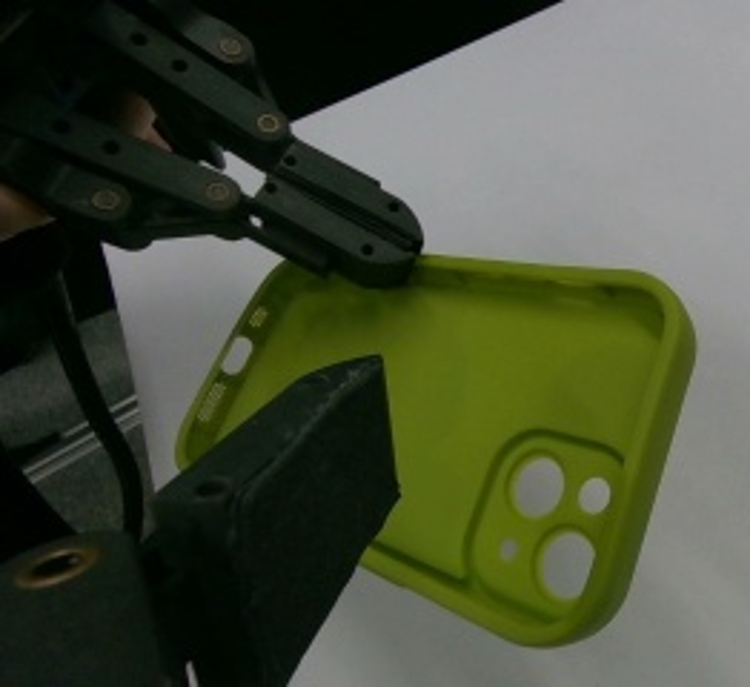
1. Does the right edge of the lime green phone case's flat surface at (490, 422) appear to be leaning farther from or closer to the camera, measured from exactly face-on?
closer to the camera
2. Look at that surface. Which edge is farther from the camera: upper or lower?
the upper edge
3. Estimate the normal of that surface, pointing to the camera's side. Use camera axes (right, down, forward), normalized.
[-0.71, -0.36, -0.61]
